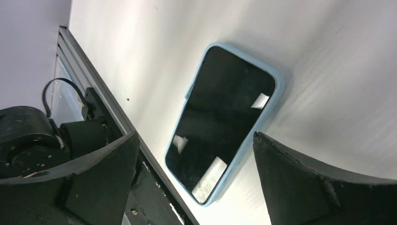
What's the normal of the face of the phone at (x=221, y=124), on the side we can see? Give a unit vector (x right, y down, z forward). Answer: x=-0.65, y=0.10, z=-0.75
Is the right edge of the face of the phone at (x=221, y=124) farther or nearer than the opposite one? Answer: nearer
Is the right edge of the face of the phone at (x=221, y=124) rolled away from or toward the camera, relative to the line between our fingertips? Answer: toward the camera
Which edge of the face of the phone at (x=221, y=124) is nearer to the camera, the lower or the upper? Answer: the upper edge
